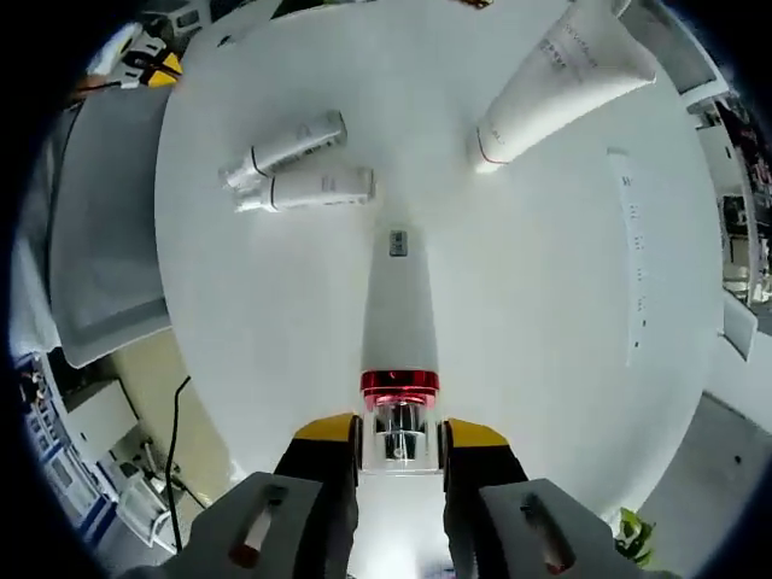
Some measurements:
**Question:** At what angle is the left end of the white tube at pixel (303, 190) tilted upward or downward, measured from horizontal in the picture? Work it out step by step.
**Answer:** Ends: left (234, 203); right (374, 183)
Result: downward by 8 degrees

